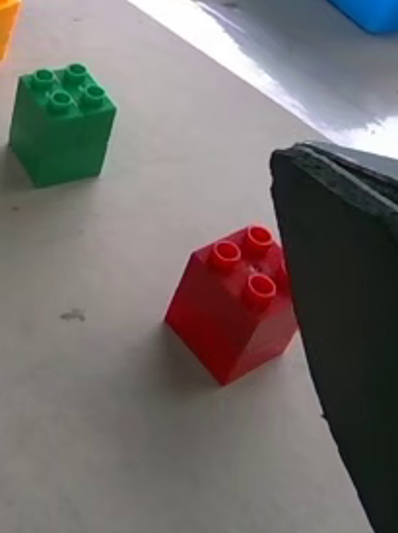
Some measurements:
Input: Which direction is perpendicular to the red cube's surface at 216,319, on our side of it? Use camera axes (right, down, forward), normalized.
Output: [-0.62, 0.23, -0.75]
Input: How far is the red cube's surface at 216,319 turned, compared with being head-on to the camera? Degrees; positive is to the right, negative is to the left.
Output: -39
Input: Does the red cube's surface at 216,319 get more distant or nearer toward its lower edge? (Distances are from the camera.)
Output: More distant
